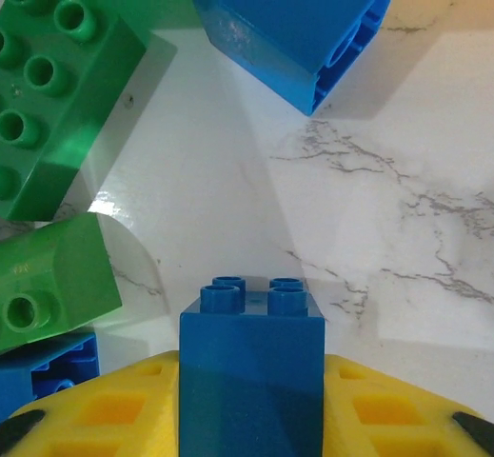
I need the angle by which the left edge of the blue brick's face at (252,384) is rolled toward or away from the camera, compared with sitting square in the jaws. away by 5 degrees
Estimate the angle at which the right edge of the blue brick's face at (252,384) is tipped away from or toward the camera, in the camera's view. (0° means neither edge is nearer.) toward by 5 degrees
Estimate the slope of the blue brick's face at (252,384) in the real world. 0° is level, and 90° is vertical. 3 degrees
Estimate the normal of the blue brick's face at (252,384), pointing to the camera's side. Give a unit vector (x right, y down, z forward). x=-0.10, y=-0.05, z=-0.99
